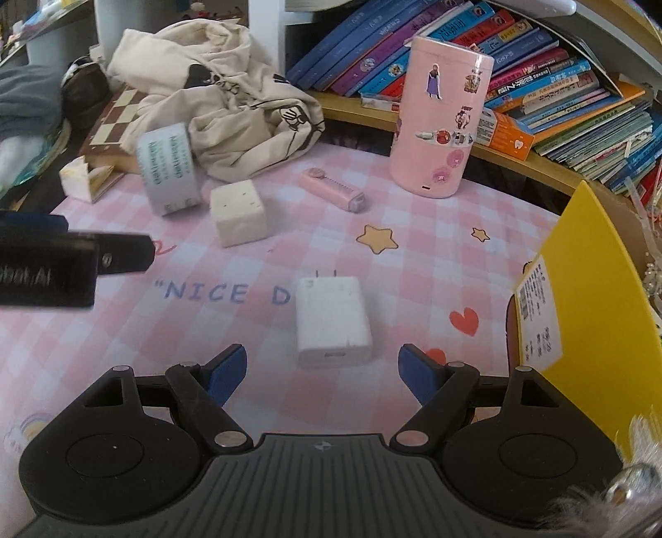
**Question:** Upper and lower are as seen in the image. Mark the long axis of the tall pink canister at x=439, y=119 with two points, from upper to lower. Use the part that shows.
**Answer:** x=455, y=44 and x=419, y=195

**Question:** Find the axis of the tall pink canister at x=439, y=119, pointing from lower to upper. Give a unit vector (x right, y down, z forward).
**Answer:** (0.07, -0.67, -0.74)

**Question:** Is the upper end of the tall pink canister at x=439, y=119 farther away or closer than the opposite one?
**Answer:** Closer.

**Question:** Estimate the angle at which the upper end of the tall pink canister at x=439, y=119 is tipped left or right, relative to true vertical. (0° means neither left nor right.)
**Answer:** 1 deg left.

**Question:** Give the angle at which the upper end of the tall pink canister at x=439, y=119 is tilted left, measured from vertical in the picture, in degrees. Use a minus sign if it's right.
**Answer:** -13

